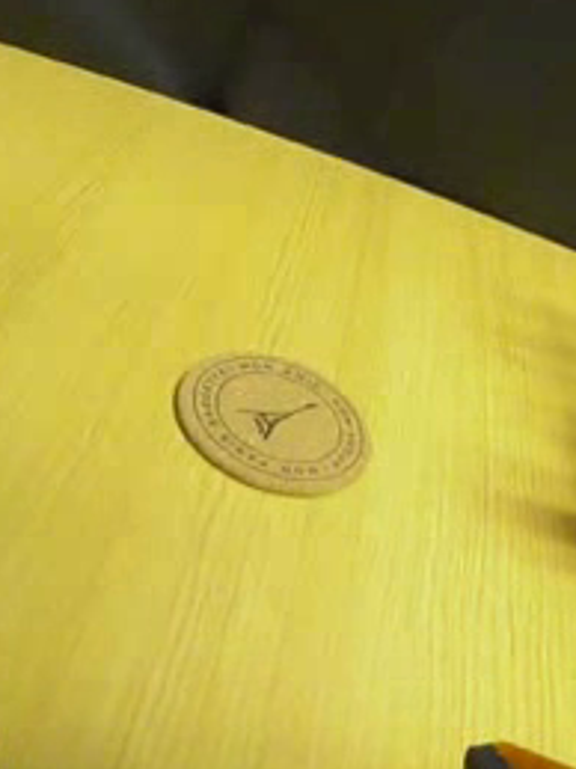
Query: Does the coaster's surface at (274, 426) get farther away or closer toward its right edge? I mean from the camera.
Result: farther away
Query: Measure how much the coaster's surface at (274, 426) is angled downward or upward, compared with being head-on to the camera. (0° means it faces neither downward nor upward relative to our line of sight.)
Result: 47° upward
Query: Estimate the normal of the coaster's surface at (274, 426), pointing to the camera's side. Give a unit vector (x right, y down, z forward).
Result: x=0.35, y=-0.72, z=-0.60
